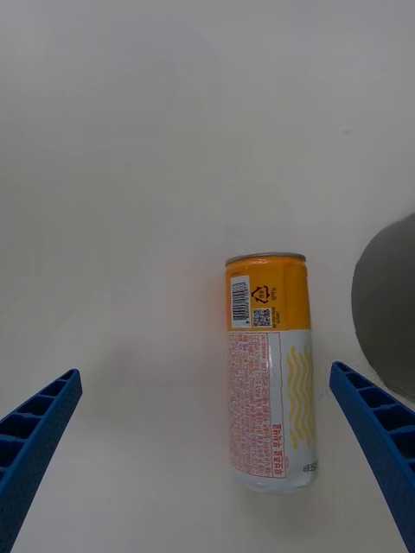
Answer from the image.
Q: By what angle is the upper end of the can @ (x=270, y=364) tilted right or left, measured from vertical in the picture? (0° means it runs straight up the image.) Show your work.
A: Ends: upper (x=268, y=253); lower (x=271, y=493)
Result: 0 degrees.
